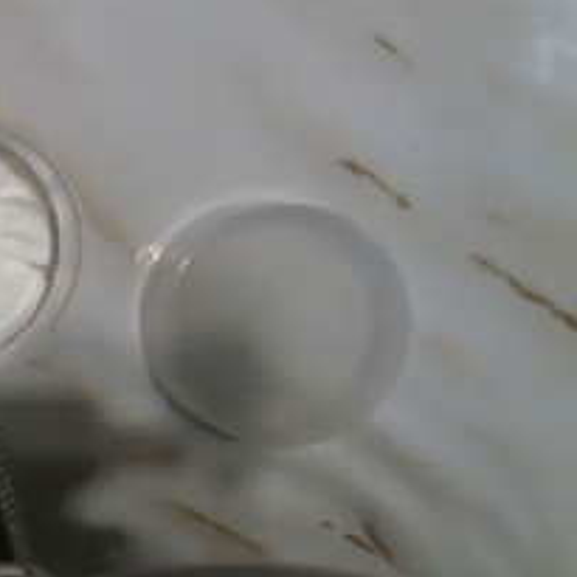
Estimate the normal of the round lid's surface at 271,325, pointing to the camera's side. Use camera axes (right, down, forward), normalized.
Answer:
x=0.37, y=0.09, z=-0.92
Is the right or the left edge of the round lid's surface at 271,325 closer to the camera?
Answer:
Left.
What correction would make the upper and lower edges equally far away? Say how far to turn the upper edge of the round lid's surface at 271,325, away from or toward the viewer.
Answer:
Turn it 7° away from the viewer.
